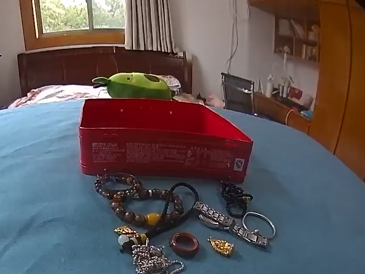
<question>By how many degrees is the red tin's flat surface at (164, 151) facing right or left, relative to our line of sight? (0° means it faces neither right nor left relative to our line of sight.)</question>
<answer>13 deg right</answer>
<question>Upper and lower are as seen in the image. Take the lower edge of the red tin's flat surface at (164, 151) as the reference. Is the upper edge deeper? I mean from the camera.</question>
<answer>no</answer>
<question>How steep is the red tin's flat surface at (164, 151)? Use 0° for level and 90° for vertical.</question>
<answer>88 deg</answer>
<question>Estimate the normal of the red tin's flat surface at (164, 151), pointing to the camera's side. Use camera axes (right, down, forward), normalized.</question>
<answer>[0.26, 0.30, -0.92]</answer>
